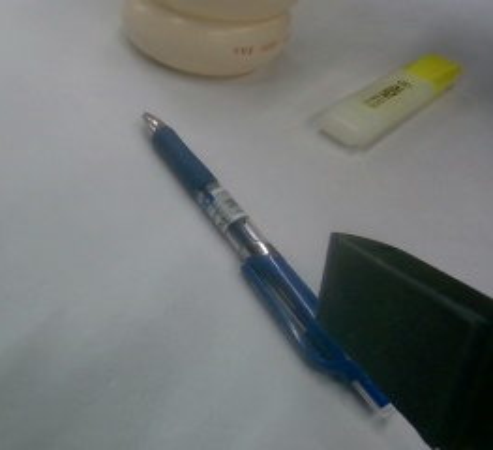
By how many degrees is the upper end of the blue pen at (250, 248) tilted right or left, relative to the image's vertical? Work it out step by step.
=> Ends: upper (147, 111); lower (376, 419)
Result: Left by 37 deg
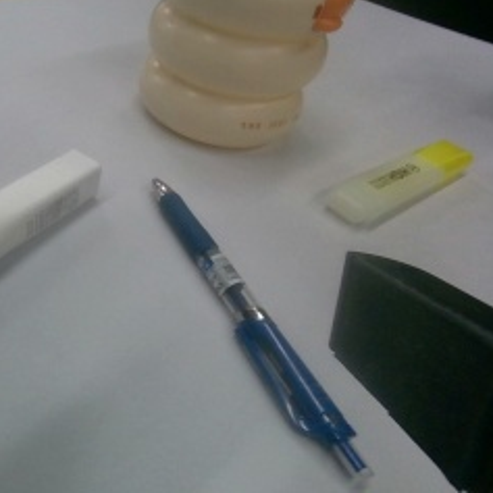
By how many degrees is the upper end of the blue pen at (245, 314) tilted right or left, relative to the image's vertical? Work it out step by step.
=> Ends: upper (154, 180); lower (359, 482)
Result: Left by 34 deg
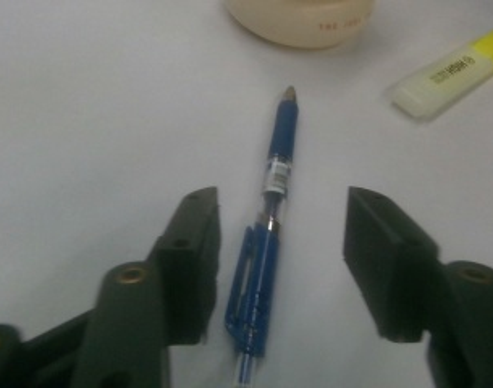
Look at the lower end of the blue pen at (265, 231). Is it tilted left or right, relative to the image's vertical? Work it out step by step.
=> Ends: lower (233, 386); upper (294, 88)
Result: Left
